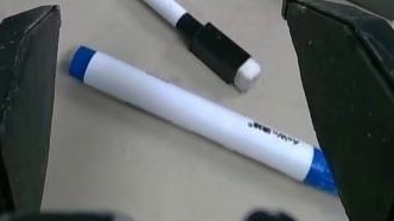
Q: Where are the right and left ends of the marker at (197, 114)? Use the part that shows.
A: (340, 181) and (72, 56)
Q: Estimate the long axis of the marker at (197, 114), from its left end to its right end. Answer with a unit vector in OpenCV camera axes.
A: x=0.92, y=0.40, z=0.03
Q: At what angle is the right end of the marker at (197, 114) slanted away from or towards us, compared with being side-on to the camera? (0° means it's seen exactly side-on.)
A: 2 deg away
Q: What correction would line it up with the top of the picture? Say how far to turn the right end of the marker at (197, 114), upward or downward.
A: Turn it 25 deg up
